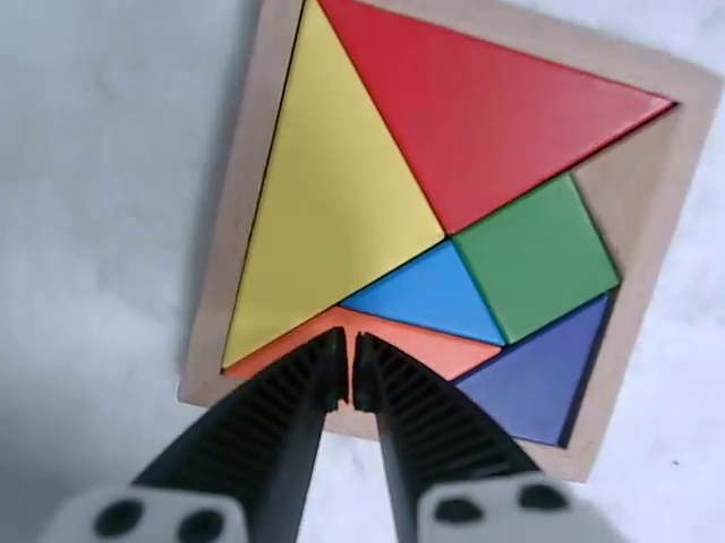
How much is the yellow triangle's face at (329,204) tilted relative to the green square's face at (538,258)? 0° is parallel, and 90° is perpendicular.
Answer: 1 deg
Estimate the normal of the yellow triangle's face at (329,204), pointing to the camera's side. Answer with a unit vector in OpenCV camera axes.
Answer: [0.02, 0.15, -0.99]
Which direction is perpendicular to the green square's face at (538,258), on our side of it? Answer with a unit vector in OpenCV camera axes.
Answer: [0.03, 0.14, -0.99]
